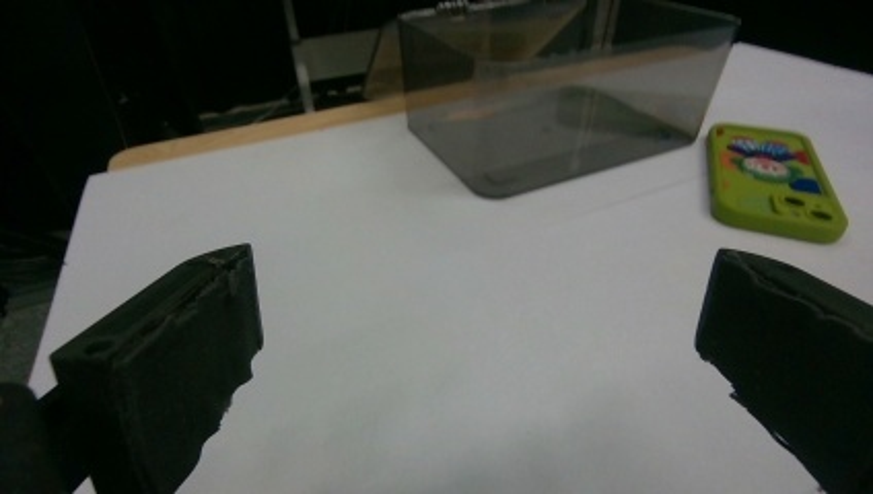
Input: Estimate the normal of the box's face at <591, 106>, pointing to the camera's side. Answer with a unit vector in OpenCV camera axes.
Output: (0.41, 0.57, -0.72)
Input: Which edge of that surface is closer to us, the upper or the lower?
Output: The upper edge.
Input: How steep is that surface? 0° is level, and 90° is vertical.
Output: 90°.
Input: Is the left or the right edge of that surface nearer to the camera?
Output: The left edge.
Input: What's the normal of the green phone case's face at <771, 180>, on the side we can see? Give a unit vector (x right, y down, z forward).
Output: (-0.02, -0.78, -0.63)
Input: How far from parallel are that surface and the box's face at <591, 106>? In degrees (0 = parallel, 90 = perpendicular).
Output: 90°.
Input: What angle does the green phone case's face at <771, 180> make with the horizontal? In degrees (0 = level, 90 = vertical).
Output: 1°.
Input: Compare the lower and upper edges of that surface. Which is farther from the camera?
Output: The upper edge.
